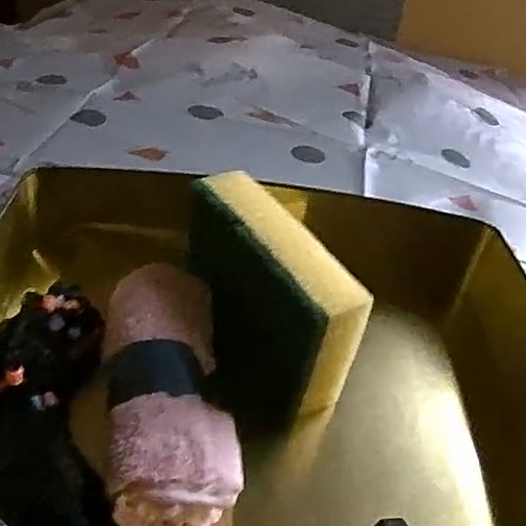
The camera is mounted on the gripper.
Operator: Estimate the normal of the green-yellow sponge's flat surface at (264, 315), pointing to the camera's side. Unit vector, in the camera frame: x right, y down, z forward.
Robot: x=-0.80, y=0.23, z=-0.55
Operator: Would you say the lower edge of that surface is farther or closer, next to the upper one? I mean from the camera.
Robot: Farther.
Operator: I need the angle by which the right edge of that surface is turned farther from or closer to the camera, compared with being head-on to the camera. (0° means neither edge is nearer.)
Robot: Closer to the camera by 56 deg.
